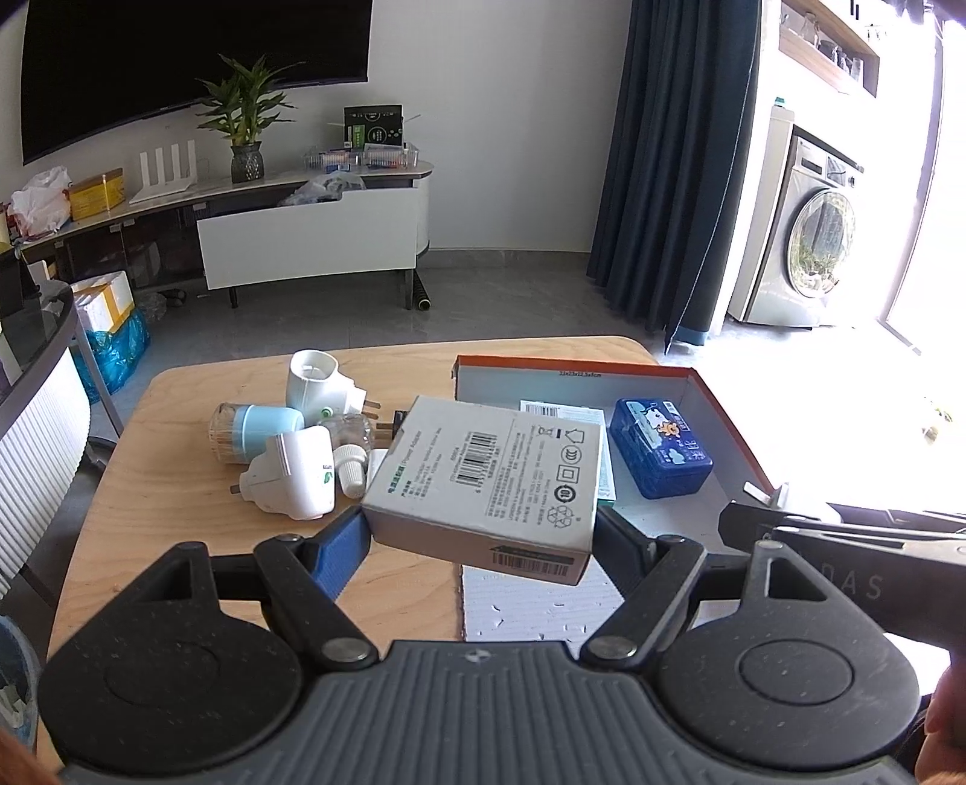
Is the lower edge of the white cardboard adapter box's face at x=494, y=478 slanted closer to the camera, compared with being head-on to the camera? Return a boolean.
True
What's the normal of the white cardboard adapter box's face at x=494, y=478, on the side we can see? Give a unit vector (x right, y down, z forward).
[-0.02, -0.74, -0.67]
